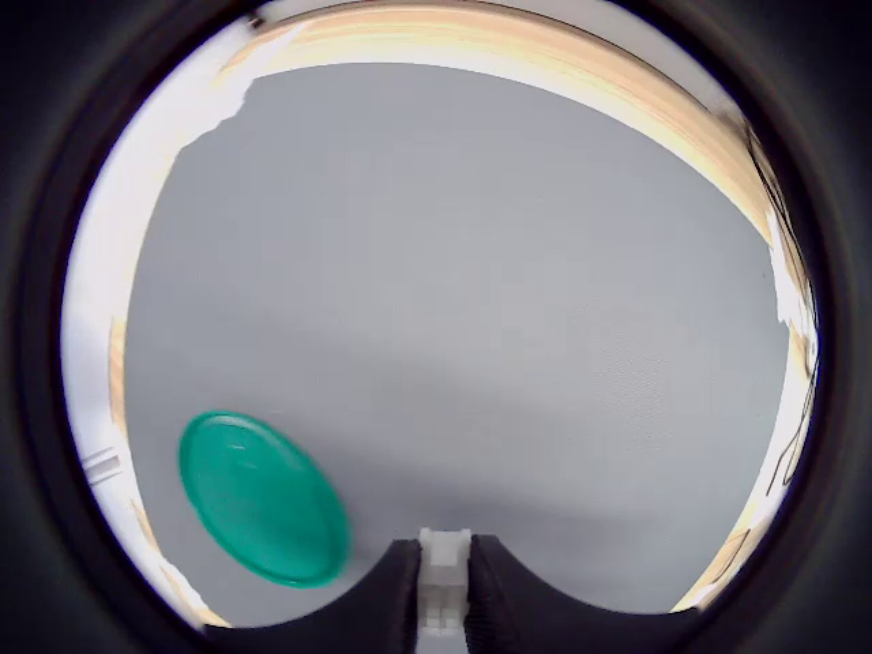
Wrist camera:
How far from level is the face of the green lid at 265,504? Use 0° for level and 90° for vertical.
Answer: 0 degrees
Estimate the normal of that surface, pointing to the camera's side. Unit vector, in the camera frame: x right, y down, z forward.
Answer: (-0.05, -0.03, -1.00)
